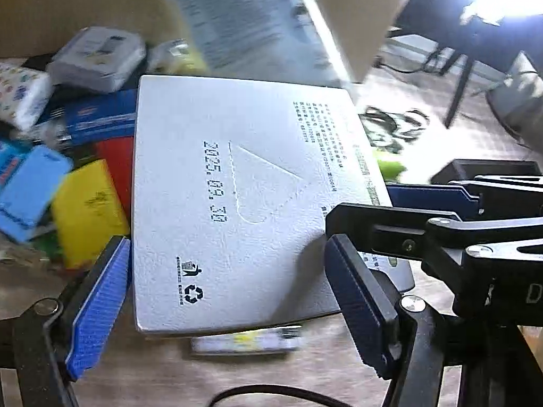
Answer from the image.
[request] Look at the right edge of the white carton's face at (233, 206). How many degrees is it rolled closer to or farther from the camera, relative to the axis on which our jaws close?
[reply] farther by 11°
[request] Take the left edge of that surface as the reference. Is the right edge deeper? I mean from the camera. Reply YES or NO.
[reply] YES
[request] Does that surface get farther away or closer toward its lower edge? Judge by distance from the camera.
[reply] closer
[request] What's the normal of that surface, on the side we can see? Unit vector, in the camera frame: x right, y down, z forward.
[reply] [0.32, -0.39, -0.87]
